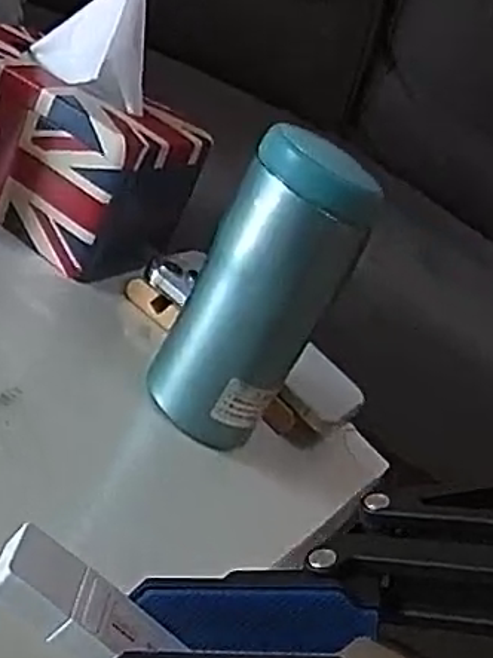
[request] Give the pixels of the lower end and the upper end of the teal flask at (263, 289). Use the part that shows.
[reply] (182, 432) and (334, 144)
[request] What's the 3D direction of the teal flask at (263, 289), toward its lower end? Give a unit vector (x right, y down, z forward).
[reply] x=-0.49, y=0.78, z=0.39
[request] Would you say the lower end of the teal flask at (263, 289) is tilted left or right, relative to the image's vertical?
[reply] Left
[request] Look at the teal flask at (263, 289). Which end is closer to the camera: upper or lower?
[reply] Upper
